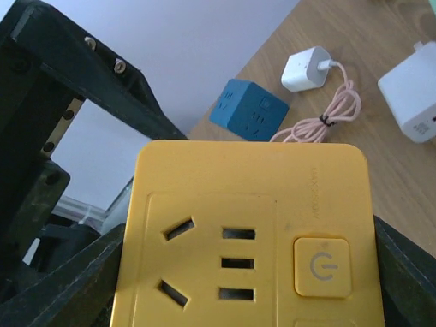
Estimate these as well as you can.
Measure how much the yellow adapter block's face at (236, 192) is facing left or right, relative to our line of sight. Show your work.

Normal (right, down, forward): [-0.10, -0.25, -0.96]
Result: 3 deg left

